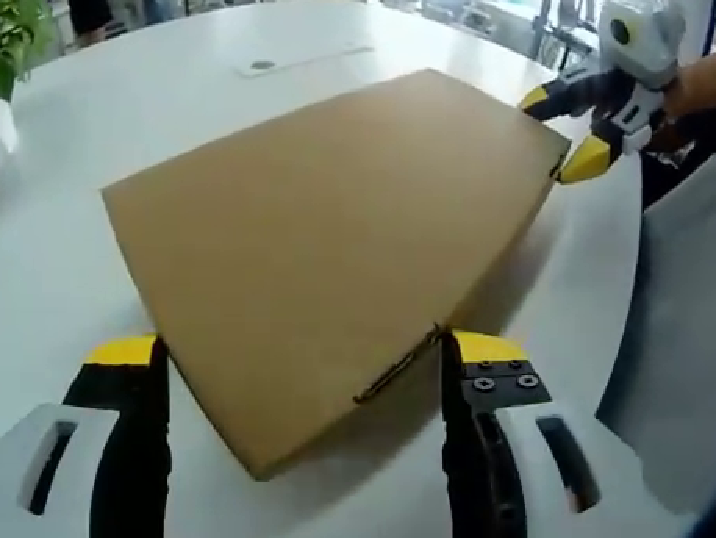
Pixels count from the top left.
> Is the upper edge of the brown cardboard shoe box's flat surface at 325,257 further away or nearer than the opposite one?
Further away
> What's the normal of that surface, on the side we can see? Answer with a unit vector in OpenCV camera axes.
[0.14, -0.57, -0.81]
